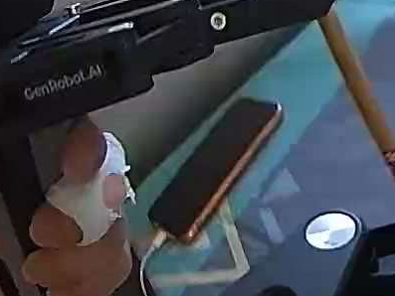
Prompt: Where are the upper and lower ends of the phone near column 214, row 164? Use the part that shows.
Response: column 269, row 95 and column 163, row 234

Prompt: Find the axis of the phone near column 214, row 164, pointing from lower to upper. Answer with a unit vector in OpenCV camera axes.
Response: x=0.64, y=-0.74, z=0.20

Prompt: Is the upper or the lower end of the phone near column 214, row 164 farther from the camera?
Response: upper

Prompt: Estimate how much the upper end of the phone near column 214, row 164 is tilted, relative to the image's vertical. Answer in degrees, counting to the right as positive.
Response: 37

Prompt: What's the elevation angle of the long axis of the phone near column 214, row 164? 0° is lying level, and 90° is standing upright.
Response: 1°

